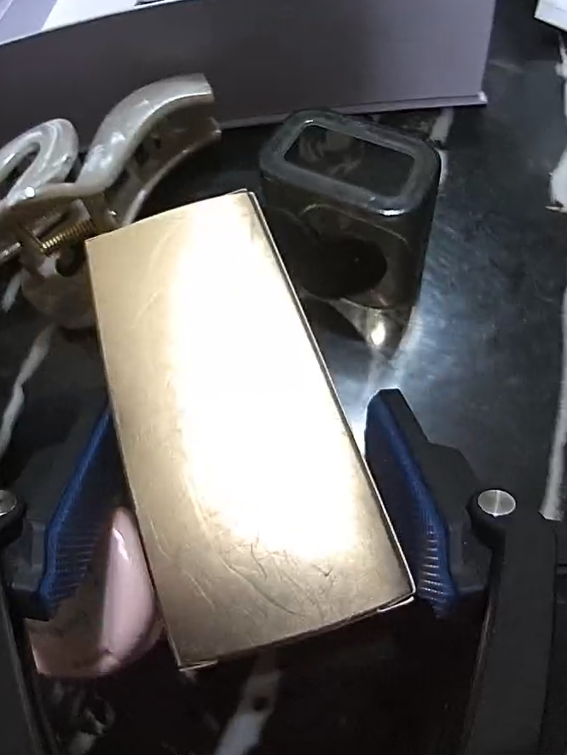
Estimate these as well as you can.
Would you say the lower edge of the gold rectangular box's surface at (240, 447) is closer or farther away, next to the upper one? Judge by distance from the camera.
Closer
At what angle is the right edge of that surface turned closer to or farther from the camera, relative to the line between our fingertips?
6° closer
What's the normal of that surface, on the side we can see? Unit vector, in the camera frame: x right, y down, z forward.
x=-0.04, y=-0.34, z=-0.94
